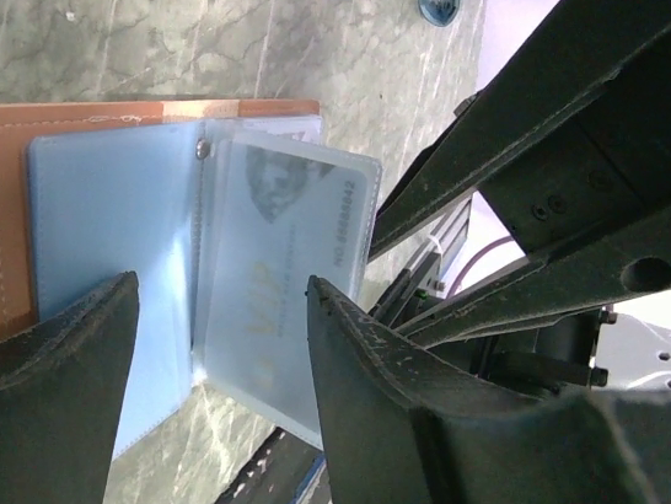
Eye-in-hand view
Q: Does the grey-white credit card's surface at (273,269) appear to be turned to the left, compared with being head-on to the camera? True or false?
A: true
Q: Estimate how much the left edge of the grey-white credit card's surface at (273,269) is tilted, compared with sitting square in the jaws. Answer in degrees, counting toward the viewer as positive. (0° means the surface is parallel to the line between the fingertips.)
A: -39
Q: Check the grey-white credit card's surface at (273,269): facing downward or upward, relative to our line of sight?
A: down
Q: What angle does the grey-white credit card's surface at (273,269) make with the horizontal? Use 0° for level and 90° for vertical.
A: 83 degrees
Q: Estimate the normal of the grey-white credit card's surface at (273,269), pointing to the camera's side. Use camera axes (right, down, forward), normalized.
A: x=-0.50, y=0.21, z=-0.84
